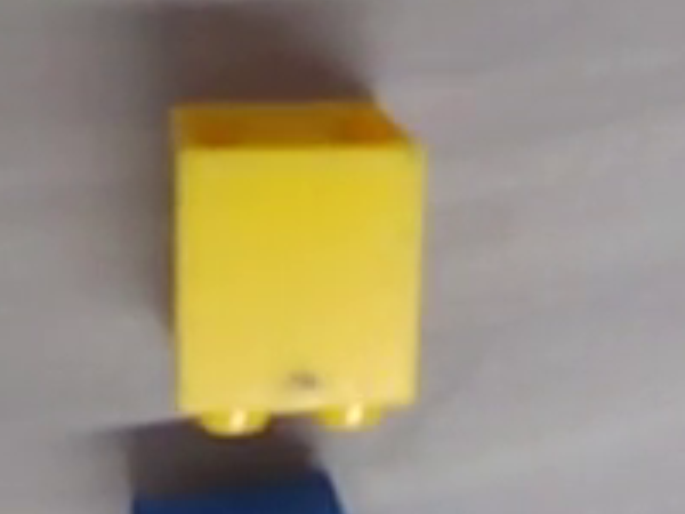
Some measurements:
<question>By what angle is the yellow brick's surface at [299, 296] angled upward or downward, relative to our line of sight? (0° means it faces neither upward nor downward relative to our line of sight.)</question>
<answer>19 deg down</answer>
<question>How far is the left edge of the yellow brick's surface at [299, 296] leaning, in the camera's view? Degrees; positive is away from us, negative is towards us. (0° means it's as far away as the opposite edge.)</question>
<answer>-8</answer>
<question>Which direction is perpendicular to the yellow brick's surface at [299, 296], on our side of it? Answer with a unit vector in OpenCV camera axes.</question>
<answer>x=0.15, y=0.30, z=-0.94</answer>
